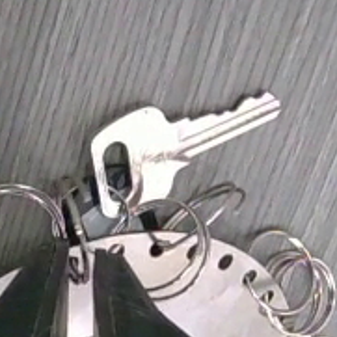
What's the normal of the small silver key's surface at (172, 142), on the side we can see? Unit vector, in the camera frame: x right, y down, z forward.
x=0.57, y=0.36, z=-0.73
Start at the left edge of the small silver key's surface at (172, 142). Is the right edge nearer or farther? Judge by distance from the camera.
farther
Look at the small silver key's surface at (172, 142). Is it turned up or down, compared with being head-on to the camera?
down
